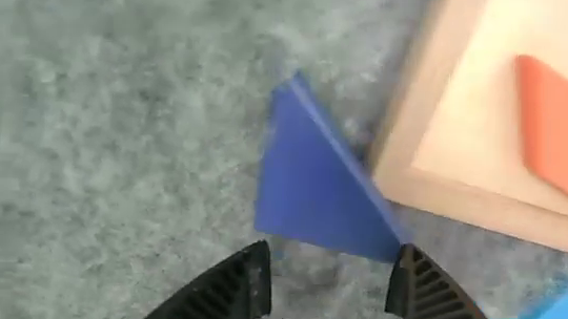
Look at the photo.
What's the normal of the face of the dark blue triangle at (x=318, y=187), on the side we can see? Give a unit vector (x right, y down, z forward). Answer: (-0.08, 0.36, -0.93)
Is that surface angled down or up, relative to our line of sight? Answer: Down.
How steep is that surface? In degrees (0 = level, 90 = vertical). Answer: 15°.
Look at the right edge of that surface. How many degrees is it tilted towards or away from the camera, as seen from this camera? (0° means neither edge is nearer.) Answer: 1° towards the camera.
